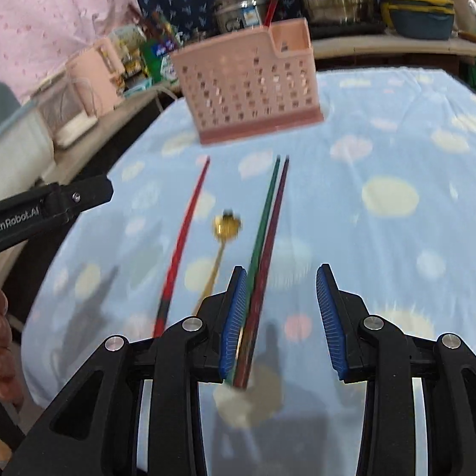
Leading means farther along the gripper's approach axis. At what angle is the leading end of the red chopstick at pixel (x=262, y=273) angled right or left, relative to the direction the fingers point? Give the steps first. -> Ends: upper (x=288, y=156); lower (x=238, y=388)
Axis, lower to upper (right, down, forward): (0.25, -0.78, 0.58)
Fingers: (0.15, -0.36, 0.92)
Result: 9° right.
